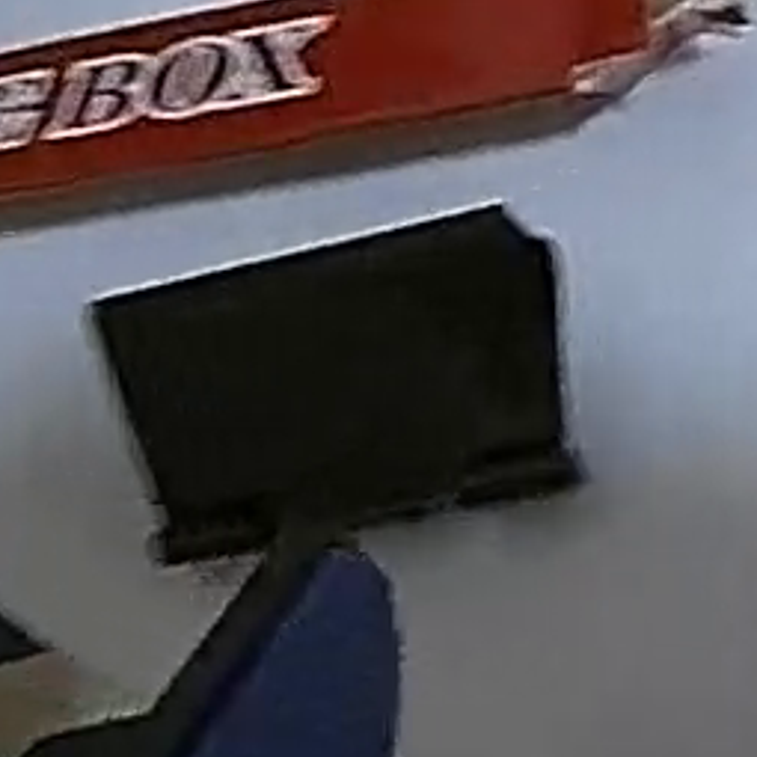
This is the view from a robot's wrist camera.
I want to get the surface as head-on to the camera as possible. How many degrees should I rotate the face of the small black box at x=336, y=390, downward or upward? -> Turn it upward by 8 degrees
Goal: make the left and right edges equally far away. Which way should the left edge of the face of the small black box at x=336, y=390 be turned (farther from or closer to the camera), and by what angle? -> Turn it closer to the camera by 20 degrees
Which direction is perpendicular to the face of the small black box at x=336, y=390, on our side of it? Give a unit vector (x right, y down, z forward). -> [-0.33, 0.12, -0.94]
